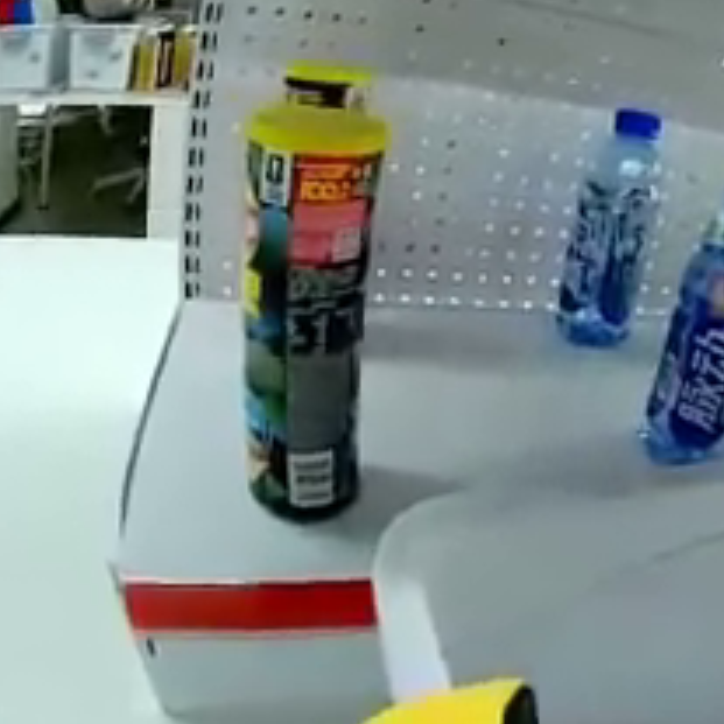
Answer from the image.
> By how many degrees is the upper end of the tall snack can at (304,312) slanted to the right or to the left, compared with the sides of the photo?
Right by 3°.
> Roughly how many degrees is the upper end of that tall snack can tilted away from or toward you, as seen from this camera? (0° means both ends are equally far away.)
Toward by 29°.
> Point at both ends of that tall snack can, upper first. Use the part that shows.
(324,106) and (306,519)
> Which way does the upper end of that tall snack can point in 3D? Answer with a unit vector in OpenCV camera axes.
(0.06, -0.86, -0.50)
